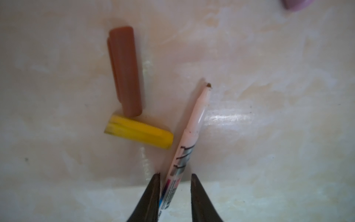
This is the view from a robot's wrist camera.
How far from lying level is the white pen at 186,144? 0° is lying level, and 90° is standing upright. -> 9 deg
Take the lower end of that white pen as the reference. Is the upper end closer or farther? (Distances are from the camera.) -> closer
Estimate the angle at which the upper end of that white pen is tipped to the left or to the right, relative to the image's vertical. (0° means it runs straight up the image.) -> 21 deg right
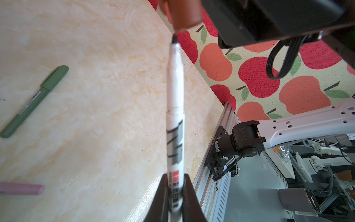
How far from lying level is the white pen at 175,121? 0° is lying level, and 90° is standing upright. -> 37 deg
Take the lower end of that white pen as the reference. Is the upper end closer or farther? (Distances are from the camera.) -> closer
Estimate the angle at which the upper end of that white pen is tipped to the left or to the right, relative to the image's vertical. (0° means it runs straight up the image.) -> 1 deg left
